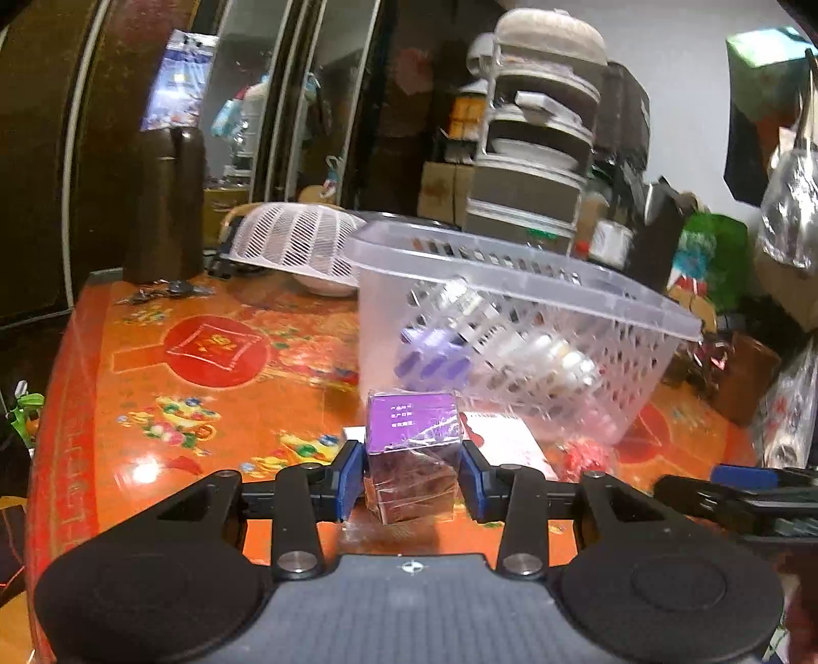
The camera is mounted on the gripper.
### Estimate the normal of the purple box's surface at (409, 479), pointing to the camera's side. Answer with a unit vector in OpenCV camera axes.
[0.18, 0.35, -0.92]

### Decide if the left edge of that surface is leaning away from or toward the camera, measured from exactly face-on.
Toward

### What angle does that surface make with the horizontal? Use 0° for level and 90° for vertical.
87°

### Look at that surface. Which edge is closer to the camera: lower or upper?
Upper

